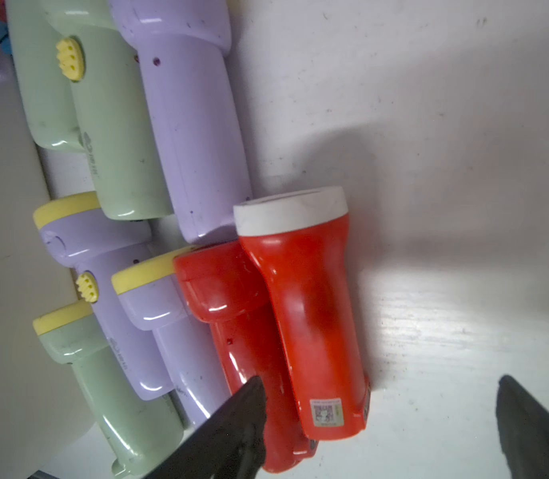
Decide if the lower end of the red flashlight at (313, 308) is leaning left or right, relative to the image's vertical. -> Right.
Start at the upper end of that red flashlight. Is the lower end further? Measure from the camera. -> Yes.
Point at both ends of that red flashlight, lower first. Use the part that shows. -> (341, 441) and (288, 193)
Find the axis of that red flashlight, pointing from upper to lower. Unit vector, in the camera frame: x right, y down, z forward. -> (0.22, 0.94, 0.25)
